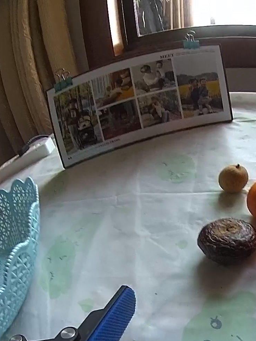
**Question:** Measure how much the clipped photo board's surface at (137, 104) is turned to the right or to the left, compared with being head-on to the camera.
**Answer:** 3 deg to the left.

